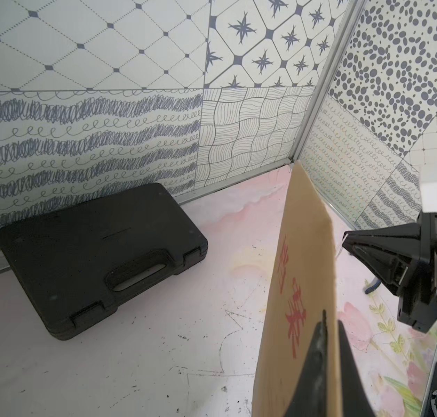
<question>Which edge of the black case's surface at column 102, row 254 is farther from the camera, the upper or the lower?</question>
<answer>upper</answer>
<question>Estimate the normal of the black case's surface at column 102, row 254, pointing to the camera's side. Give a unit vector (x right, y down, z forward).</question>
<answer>[0.13, -0.63, -0.76]</answer>
